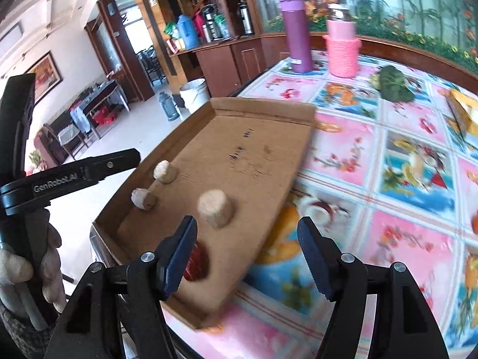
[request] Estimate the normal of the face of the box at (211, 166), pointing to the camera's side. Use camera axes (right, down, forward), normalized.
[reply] [-0.24, -0.63, -0.74]
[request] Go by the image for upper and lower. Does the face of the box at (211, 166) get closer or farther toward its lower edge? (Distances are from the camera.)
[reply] Closer.
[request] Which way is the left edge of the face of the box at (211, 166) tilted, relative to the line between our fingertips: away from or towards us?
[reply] Away.
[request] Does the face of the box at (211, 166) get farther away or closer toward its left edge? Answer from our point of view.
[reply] Farther away.
